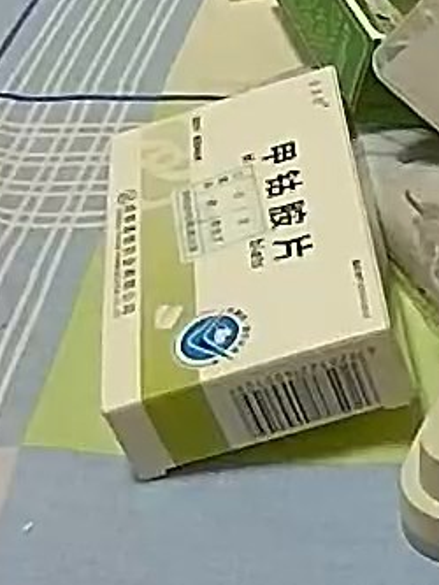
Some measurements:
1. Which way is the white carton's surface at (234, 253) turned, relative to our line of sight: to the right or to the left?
left
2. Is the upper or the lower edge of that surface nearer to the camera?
lower
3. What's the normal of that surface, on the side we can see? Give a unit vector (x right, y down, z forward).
(-0.33, -0.72, -0.62)
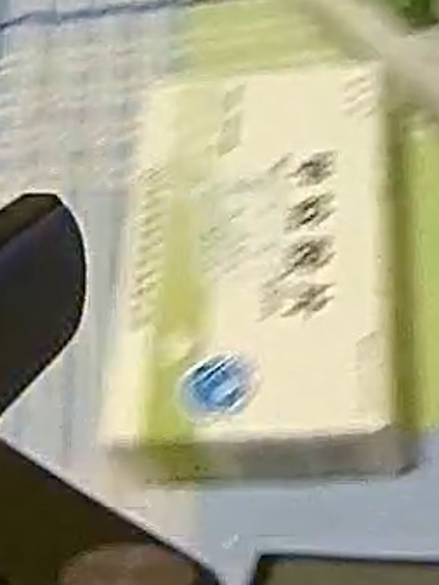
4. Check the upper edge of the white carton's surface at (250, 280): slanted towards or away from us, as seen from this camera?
away
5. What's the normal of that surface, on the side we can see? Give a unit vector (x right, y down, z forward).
(-0.27, -0.53, -0.81)
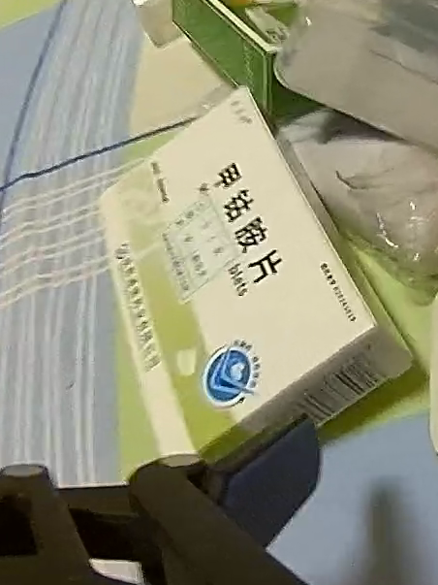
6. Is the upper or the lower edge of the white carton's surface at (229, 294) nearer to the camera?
lower
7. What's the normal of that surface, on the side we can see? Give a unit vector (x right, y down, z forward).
(-0.56, -0.46, -0.69)
